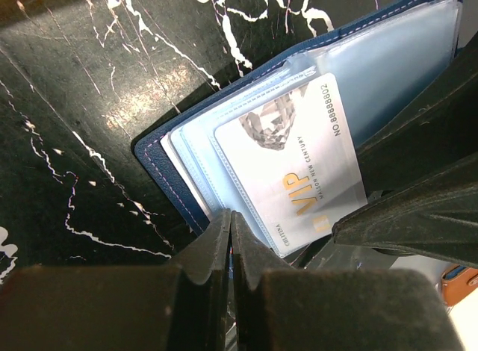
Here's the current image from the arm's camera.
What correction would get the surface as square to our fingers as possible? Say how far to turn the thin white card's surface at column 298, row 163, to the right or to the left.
Turn it 9 deg to the left
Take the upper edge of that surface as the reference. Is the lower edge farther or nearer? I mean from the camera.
Farther
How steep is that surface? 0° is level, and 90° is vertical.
27 deg
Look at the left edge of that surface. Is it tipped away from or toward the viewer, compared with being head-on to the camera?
Toward the viewer
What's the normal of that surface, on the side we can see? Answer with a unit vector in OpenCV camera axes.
[0.17, 0.51, -0.84]
